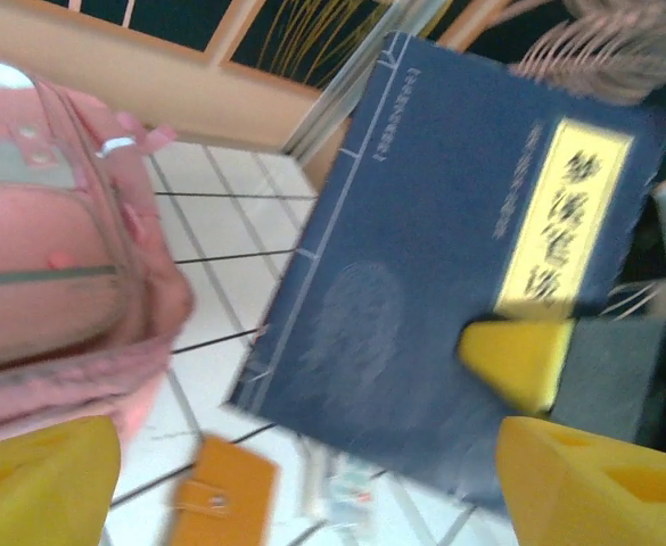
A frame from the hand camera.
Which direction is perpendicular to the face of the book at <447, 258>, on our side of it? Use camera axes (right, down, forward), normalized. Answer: [0.10, -0.15, -0.98]
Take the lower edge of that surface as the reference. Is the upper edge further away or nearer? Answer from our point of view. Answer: Further away.
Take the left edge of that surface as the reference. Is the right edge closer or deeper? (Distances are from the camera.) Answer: Deeper.
